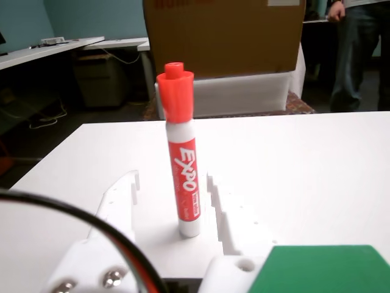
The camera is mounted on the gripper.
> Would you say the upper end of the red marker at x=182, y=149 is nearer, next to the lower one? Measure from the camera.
Yes.
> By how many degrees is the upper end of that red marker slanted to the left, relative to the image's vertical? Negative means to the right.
5
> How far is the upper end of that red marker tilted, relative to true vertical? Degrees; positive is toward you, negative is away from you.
1
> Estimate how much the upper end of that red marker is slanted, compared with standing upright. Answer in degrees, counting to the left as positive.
-2
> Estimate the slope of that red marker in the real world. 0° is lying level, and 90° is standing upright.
88°.
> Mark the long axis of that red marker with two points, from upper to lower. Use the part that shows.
x=174, y=62 and x=190, y=236
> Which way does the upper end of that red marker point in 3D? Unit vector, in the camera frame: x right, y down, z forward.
x=-0.04, y=-0.83, z=-0.56
